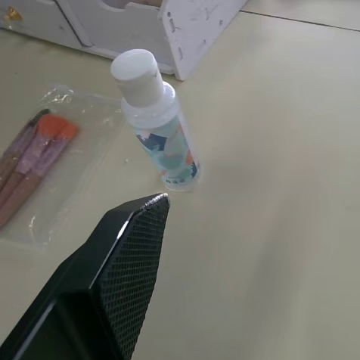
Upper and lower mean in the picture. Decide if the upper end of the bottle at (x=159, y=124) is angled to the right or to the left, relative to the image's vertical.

Left

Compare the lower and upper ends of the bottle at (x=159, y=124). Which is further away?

Lower

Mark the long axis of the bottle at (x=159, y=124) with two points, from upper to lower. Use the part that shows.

(x=126, y=51) and (x=188, y=189)

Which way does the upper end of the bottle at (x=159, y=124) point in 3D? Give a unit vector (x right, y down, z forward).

[-0.29, -0.62, -0.73]

